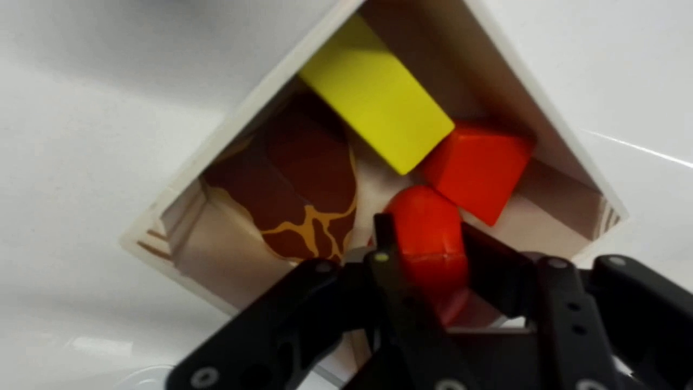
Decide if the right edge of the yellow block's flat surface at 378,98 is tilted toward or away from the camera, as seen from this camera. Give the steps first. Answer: Normal (right, down, forward): x=0.28, y=0.33, z=-0.90
Result: Away
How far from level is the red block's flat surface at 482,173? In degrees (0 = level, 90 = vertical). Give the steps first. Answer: Normal (right, down, forward): x=-0.01, y=0.32, z=-0.95
Up: x=0.12, y=0.37, z=-0.92
Result: 8 deg
